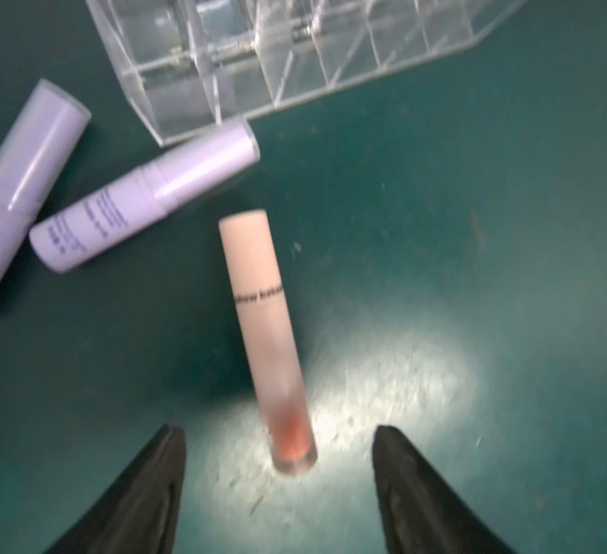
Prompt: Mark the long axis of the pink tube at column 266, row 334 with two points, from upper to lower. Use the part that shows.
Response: column 238, row 213 and column 298, row 473

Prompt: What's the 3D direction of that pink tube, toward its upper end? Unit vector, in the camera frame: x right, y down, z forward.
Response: x=-0.22, y=-0.97, z=-0.12

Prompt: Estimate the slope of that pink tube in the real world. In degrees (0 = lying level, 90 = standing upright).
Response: 0°

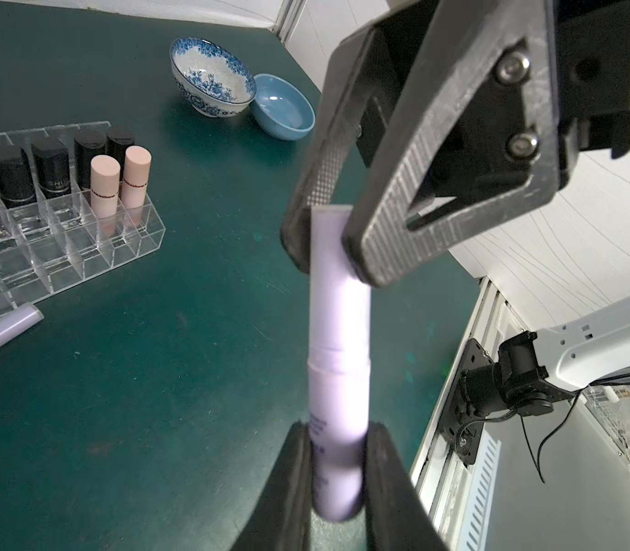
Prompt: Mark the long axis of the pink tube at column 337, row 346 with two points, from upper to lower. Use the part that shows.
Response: column 329, row 205 and column 347, row 520

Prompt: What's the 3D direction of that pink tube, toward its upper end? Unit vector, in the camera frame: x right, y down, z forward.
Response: x=-0.07, y=-0.99, z=-0.13

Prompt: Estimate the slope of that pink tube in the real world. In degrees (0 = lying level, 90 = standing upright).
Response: 30°

